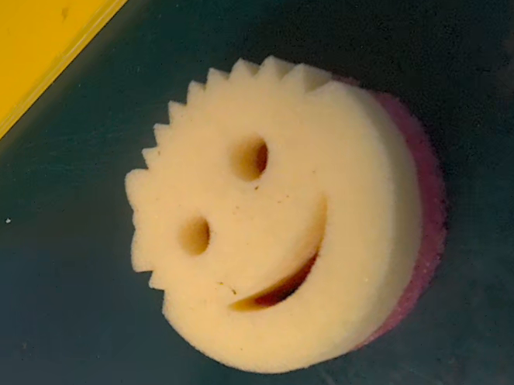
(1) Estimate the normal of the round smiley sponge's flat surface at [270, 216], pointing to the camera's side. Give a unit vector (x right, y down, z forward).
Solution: (-0.55, 0.02, -0.84)
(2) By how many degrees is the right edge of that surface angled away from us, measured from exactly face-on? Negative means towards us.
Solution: -32
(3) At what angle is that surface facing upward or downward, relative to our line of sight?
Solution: 3 degrees down
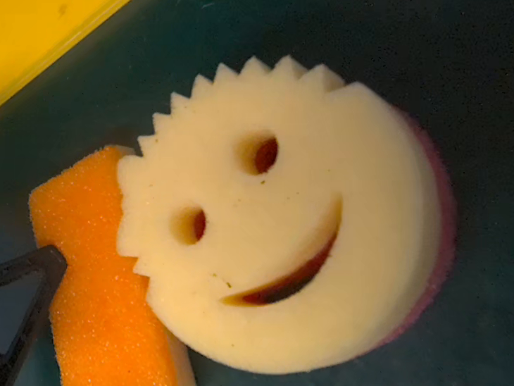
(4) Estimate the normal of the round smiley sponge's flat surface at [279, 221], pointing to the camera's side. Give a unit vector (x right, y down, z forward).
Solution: (-0.43, -0.07, -0.90)
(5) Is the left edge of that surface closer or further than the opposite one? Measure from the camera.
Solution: further
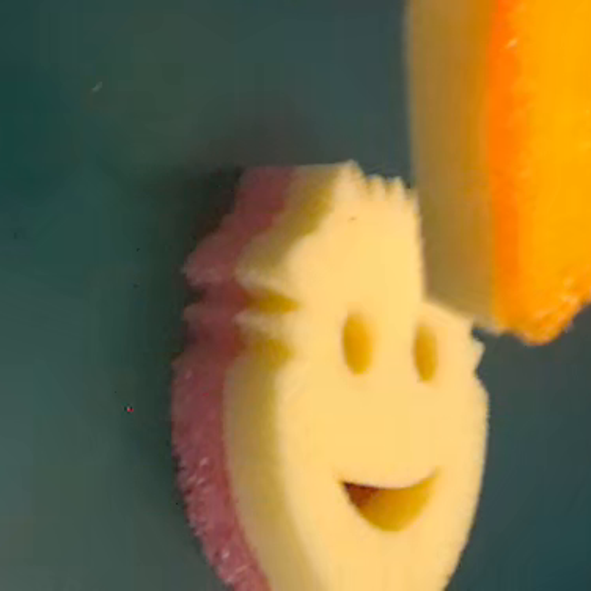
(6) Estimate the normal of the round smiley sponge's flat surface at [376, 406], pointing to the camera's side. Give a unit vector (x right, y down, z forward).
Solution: (0.76, 0.06, -0.64)
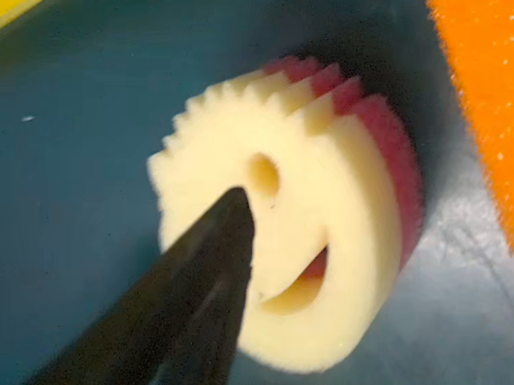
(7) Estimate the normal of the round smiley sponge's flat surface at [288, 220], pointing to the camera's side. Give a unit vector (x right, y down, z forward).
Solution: (-0.64, 0.46, -0.61)
